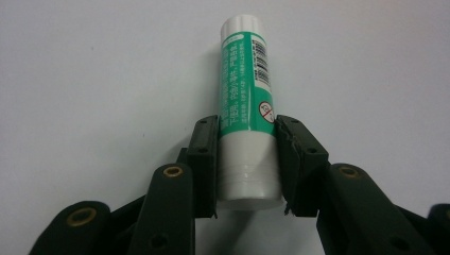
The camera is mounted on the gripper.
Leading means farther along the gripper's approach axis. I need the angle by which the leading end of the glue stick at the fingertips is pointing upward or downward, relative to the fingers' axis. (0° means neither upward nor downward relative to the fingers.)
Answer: upward by 46°
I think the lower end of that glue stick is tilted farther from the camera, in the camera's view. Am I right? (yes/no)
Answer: no
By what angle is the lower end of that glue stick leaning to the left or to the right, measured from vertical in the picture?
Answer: to the right by 2°
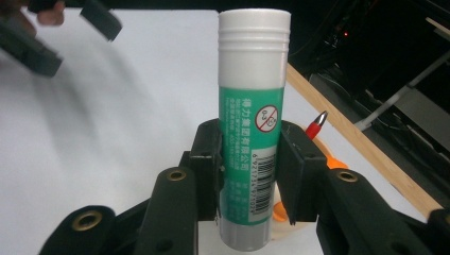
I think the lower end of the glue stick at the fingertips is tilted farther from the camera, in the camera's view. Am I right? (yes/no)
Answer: yes
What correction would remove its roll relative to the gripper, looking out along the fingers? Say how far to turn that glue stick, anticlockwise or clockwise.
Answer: 0°
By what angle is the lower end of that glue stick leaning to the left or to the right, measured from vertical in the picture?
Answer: to the left by 2°
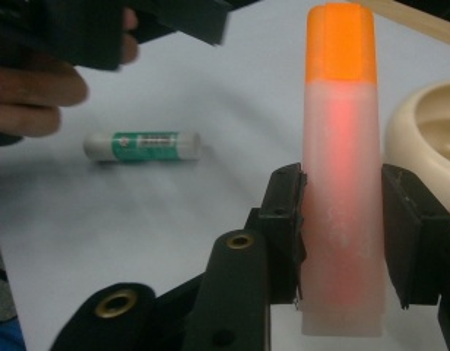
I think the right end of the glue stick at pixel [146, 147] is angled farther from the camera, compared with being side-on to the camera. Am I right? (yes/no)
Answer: no
